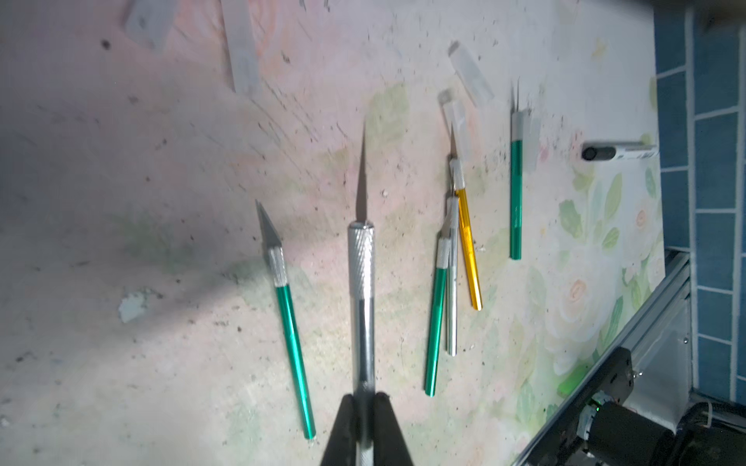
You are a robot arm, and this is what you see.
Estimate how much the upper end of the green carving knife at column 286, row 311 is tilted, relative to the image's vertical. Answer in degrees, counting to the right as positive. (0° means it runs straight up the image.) -12
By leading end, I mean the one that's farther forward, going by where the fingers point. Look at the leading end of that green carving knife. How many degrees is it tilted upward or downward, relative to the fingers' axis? up by 73 degrees
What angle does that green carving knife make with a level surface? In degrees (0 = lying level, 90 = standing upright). 2 degrees
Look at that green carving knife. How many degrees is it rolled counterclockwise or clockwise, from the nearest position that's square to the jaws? CCW by 9 degrees
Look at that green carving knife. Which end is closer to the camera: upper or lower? upper
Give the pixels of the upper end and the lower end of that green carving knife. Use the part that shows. column 263, row 199 and column 312, row 438
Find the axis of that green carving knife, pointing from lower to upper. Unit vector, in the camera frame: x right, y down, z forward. x=-0.15, y=-0.98, z=-0.13
